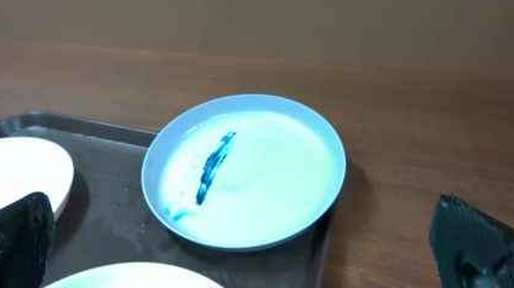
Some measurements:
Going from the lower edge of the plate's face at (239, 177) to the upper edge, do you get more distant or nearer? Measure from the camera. more distant
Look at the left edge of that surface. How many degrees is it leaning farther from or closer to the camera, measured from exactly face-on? 6 degrees farther from the camera
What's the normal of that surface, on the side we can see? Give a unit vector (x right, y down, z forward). [-0.05, -0.70, -0.71]
